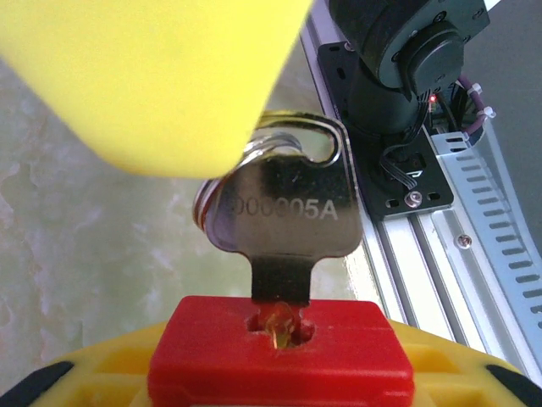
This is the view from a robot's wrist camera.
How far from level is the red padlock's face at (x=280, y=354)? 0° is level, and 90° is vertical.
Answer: 50 degrees.
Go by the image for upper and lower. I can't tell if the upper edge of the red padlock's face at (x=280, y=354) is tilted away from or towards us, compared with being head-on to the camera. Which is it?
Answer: Away from us.
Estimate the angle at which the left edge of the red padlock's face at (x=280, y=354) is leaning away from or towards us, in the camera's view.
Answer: Towards us by 2 degrees.
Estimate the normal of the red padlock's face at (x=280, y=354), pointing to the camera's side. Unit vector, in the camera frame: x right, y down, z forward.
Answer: [0.01, -0.97, -0.24]
